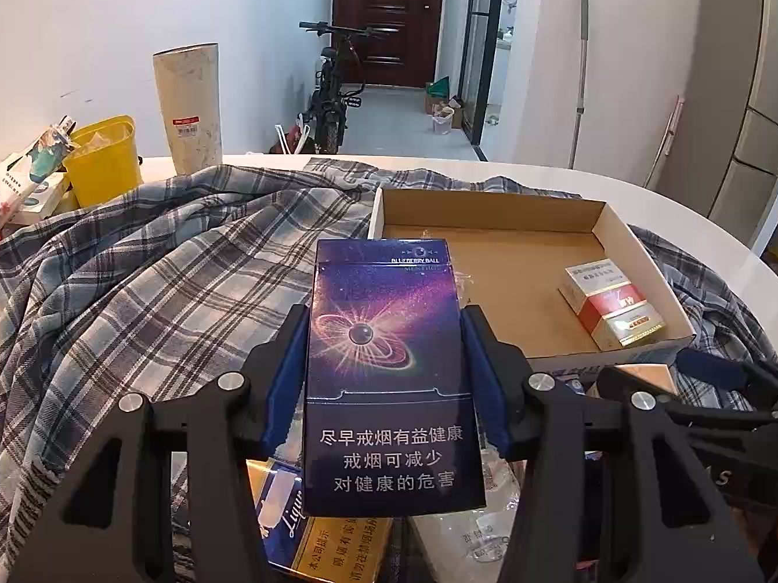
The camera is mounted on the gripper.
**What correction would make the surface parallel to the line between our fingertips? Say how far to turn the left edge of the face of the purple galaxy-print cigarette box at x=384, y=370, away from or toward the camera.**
turn it away from the camera by 2 degrees

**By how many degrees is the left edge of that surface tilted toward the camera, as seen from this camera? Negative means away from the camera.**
3

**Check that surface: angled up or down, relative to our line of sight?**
up

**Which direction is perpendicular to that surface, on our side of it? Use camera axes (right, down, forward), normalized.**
x=0.06, y=-0.55, z=-0.83

